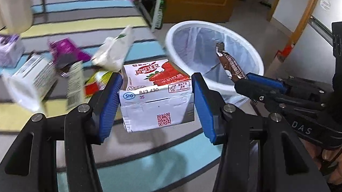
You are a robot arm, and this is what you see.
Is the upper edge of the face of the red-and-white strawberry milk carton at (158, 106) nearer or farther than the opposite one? nearer
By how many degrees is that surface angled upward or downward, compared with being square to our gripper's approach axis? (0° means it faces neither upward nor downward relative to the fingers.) up by 8°
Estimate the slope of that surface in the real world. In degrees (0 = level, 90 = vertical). 63°
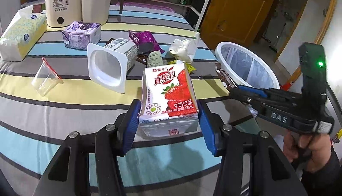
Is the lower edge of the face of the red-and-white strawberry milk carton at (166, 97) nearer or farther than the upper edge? nearer
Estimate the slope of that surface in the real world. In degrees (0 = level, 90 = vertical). 23°
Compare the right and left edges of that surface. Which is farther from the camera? left
